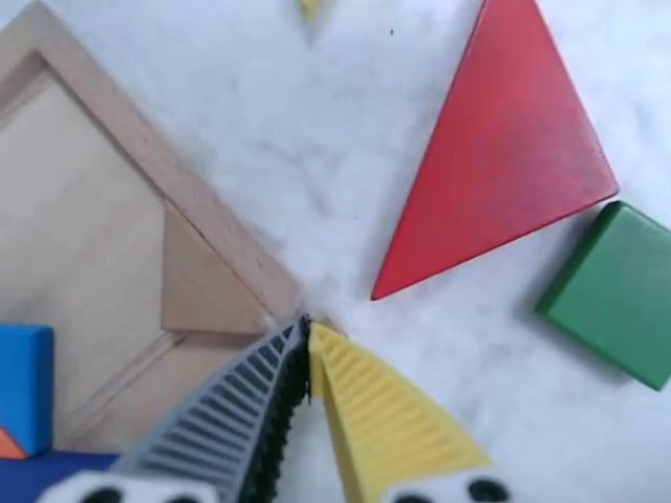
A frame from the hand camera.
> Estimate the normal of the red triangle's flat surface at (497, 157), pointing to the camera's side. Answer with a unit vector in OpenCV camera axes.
[-0.11, -0.01, -0.99]
